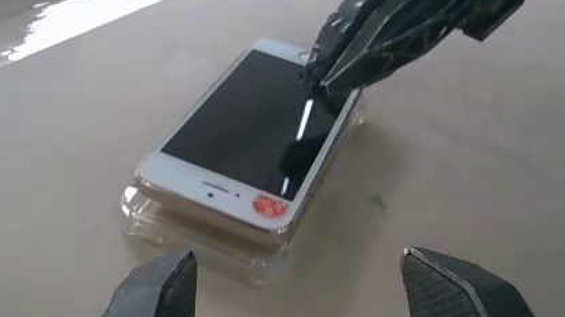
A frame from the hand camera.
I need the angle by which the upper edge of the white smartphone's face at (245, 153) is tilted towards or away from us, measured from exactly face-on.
50° away from us
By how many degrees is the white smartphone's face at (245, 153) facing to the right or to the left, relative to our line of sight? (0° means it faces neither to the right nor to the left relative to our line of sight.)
11° to the right
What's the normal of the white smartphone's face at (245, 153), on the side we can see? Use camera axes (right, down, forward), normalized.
[0.17, -0.75, -0.64]
